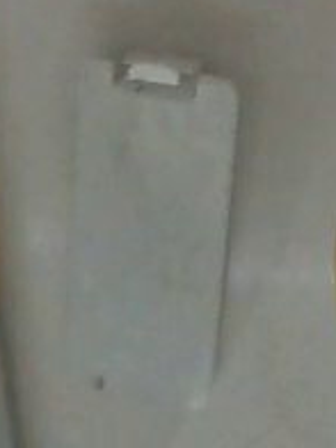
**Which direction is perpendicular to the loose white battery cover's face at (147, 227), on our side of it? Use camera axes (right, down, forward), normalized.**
(-0.13, 0.61, -0.78)

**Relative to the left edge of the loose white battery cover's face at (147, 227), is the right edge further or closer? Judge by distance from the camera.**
Closer.

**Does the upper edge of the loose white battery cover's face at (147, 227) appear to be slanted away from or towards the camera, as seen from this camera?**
Towards the camera.

